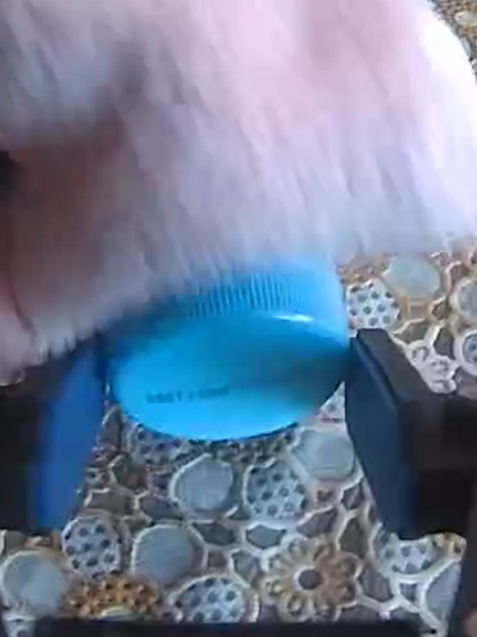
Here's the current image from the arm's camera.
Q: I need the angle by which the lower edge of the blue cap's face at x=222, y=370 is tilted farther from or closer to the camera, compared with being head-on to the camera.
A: 49 deg farther from the camera
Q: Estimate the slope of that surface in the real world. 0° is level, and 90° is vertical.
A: 81 deg
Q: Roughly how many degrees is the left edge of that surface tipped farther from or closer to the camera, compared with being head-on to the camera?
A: 5 deg closer to the camera
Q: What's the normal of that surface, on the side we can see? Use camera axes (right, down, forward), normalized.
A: [0.07, 0.71, -0.70]
